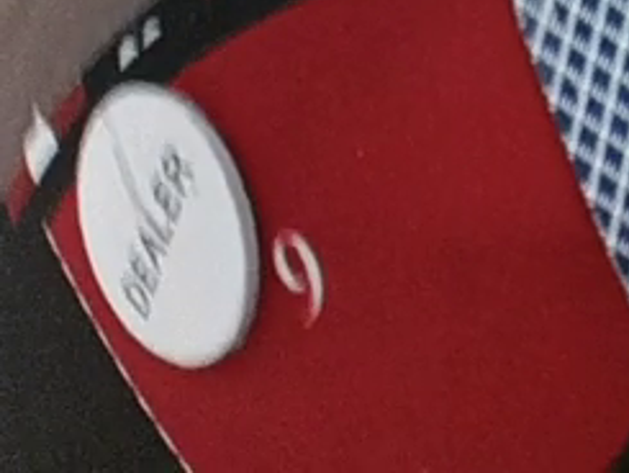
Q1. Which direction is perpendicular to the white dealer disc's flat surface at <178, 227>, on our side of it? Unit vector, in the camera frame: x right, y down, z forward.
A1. (-0.62, 0.22, -0.75)

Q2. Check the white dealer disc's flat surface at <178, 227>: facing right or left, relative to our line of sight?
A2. Left.

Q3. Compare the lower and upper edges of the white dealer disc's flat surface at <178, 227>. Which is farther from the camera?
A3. Lower.

